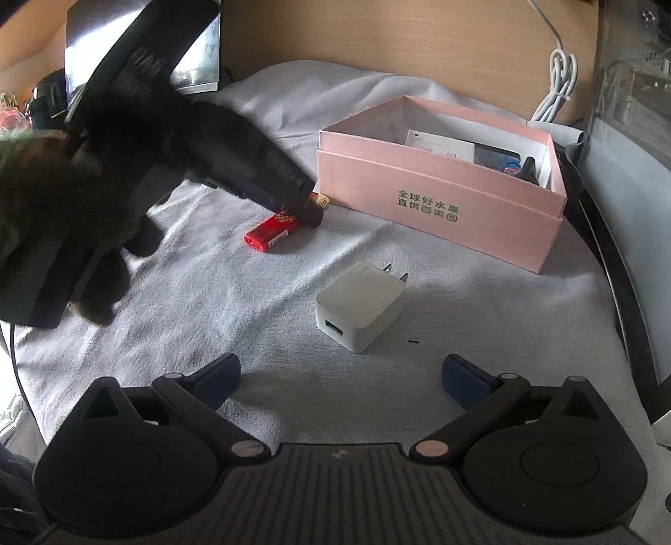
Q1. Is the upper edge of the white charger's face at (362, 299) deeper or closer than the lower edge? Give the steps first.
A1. Normal (right, down, forward): [-0.02, -0.72, -0.69]
Result: Deeper.

